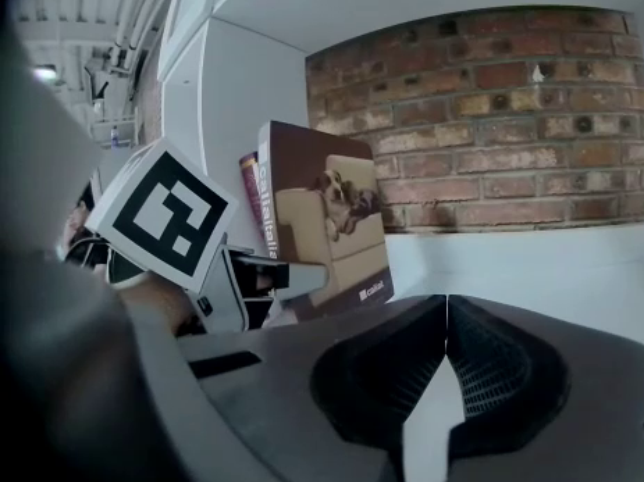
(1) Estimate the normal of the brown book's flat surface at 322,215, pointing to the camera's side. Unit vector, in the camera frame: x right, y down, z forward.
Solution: [0.56, 0.01, -0.83]
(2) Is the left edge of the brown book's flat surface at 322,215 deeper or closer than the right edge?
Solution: closer
